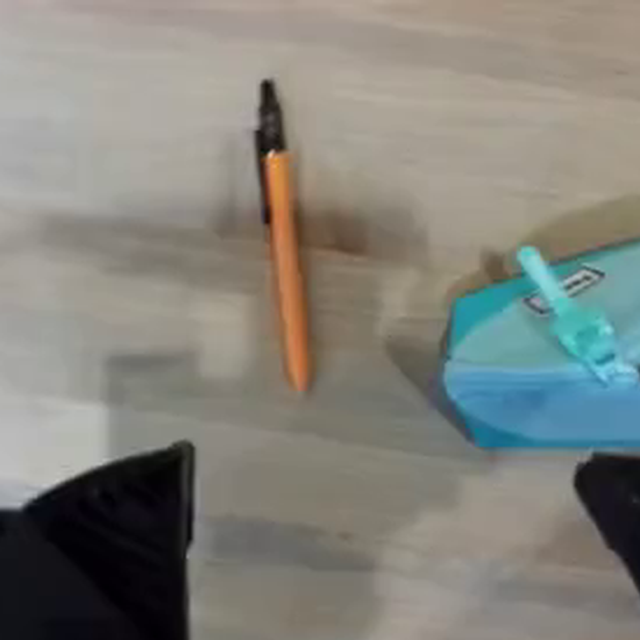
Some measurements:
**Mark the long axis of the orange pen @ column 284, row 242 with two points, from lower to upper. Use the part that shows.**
column 303, row 392 and column 263, row 81

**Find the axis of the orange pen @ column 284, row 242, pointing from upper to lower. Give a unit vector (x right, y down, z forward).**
(0.13, 0.99, 0.07)

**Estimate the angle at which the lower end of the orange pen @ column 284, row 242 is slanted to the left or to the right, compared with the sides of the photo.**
Right by 7 degrees

